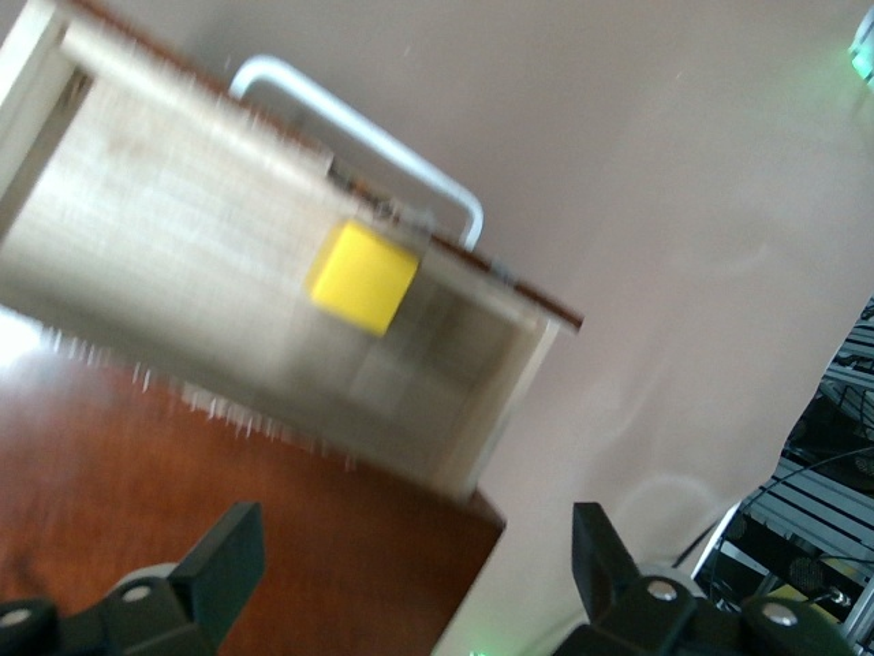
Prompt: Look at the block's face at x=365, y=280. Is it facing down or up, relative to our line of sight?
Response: Down

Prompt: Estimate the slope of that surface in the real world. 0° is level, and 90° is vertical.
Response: 12°

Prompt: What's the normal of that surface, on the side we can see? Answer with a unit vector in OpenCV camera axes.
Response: [0.15, 0.29, -0.95]

